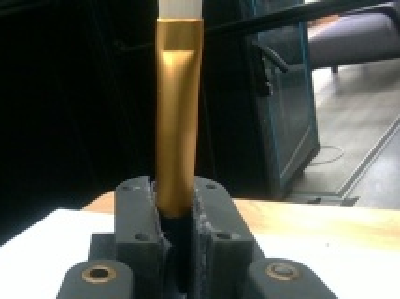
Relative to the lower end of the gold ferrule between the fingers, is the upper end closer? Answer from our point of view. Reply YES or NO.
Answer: YES
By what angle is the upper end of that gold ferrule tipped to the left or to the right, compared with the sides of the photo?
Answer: Right by 2 degrees
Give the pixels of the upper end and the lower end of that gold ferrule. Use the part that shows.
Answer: (181, 19) and (174, 217)
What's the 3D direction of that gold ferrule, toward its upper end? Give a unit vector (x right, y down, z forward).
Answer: x=0.04, y=-0.98, z=-0.19
